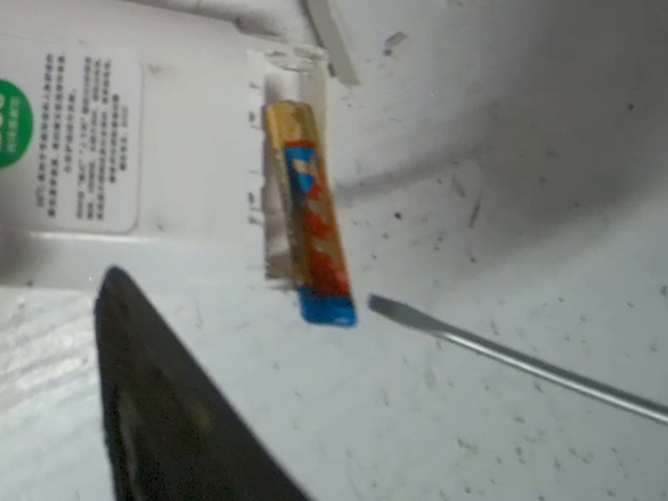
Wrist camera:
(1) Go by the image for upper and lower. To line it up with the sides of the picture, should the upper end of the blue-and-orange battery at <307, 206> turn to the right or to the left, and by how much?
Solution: turn it to the right by 11 deg
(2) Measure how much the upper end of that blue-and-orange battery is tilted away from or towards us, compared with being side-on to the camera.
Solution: towards us by 4 deg
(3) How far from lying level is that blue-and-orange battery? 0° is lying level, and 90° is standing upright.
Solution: 8 deg
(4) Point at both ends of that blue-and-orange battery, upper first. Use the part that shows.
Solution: <286, 101> and <330, 325>
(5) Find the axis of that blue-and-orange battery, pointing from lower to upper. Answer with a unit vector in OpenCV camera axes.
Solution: (-0.09, -0.99, -0.12)
